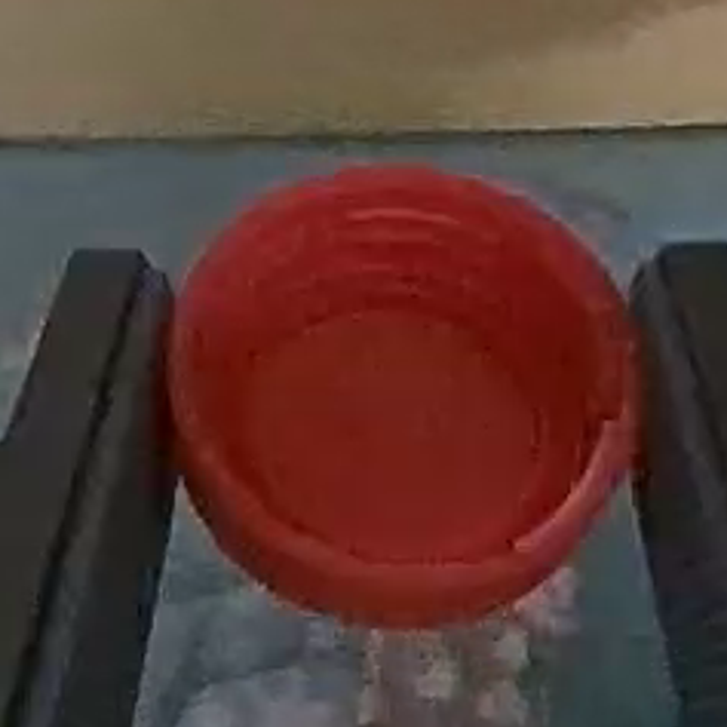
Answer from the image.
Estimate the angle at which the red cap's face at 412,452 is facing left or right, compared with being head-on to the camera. right by 1°
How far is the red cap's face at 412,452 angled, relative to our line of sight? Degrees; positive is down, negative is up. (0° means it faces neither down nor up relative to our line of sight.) -14
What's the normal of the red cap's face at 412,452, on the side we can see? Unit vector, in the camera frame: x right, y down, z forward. (0.00, -0.28, -0.96)
